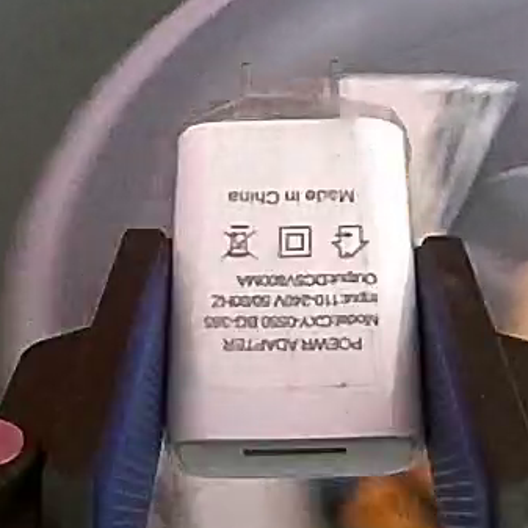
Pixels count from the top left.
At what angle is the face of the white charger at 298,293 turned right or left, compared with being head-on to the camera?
1° left

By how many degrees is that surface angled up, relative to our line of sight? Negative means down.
16

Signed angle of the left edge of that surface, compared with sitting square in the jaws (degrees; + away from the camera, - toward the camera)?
2

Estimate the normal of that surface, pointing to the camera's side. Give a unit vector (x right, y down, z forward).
(-0.06, -0.31, -0.95)

